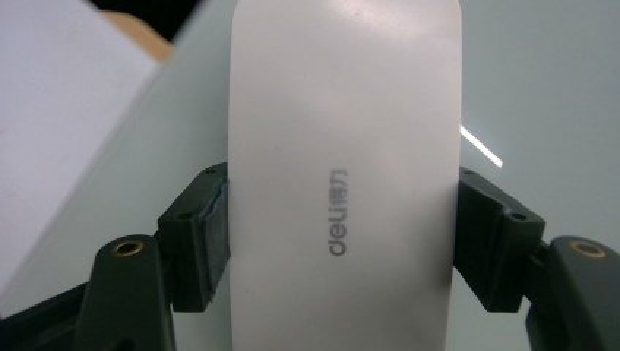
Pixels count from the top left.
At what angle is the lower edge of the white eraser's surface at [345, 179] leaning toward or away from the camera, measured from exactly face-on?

Away by 4°

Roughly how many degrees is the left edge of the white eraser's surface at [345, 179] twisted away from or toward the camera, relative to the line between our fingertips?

Away by 2°

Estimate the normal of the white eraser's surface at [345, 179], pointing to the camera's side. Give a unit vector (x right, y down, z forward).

(-0.03, 0.05, -1.00)

